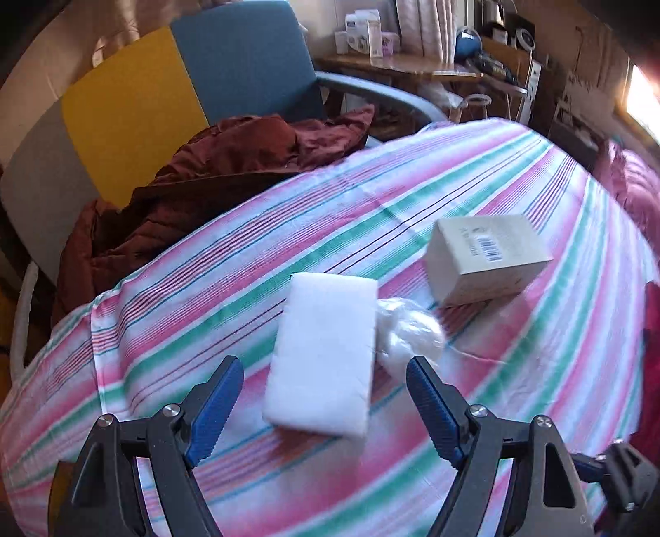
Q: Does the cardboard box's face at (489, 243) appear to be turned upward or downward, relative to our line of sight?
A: Up
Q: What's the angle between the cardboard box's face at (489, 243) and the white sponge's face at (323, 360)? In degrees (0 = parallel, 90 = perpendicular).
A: 3°
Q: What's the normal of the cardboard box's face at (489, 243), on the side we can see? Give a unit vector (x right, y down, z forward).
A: (-0.08, -0.55, -0.83)
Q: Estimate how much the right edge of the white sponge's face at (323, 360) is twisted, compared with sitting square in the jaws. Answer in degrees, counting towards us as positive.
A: 4
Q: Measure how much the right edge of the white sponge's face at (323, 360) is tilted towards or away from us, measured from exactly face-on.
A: 3° towards
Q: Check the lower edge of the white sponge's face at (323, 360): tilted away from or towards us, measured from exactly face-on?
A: Towards
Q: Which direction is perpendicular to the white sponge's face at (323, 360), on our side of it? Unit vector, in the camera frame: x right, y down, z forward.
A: (-0.03, -0.56, -0.83)
